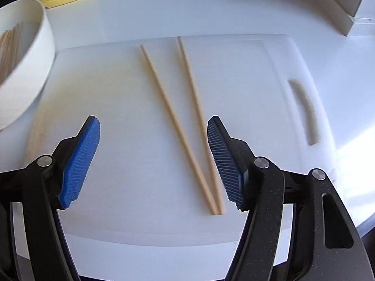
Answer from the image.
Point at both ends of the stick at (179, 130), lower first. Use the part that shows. (216, 214) and (142, 45)
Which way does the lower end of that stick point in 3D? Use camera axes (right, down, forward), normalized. (0.39, 0.87, -0.30)
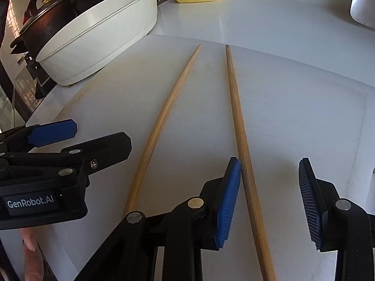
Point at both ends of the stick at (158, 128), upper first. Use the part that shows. (201, 45) and (127, 215)
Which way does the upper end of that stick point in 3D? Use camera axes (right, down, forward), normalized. (0.28, -0.82, 0.49)
